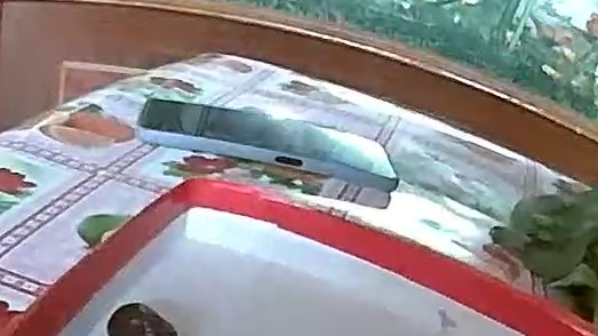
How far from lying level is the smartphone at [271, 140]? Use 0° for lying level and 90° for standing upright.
0 deg
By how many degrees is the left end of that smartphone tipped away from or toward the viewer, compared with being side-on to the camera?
toward the viewer by 6 deg
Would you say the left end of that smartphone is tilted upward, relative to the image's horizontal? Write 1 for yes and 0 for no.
1
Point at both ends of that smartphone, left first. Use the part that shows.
[139, 119] and [401, 173]
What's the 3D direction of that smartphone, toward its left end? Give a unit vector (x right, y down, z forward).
x=-0.96, y=-0.23, z=-0.15
